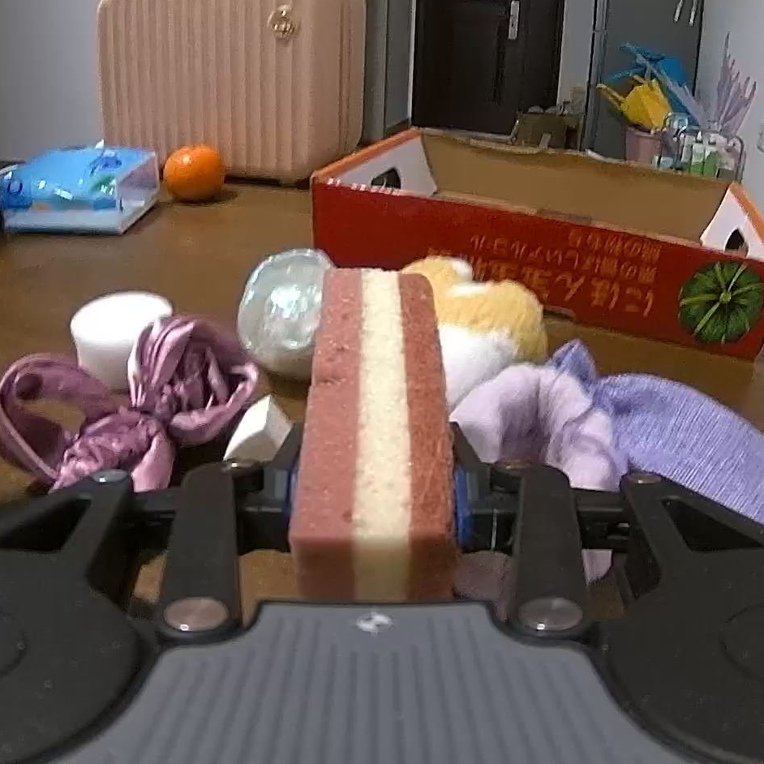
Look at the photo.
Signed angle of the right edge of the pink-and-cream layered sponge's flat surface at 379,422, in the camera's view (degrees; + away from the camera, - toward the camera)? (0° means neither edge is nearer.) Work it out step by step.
Normal (right, down, forward): [0.04, -0.77, -0.64]
Result: 3

